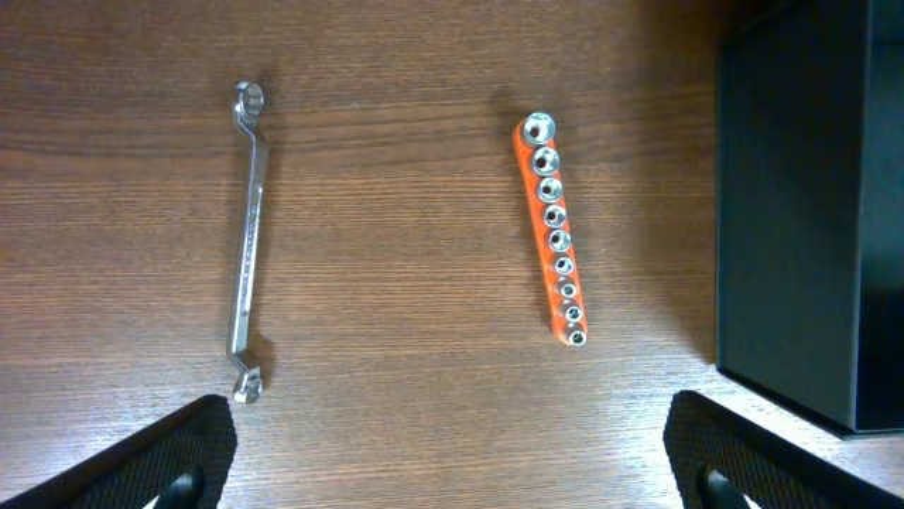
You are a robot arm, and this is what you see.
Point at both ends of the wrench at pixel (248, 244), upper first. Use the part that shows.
(261, 85) and (235, 404)
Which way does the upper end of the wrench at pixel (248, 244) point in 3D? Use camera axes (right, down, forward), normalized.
x=0.13, y=-0.99, z=-0.10
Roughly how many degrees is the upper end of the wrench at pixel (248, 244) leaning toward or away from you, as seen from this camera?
toward me by 8 degrees
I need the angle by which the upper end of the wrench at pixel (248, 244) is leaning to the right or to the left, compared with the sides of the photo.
to the right by 5 degrees
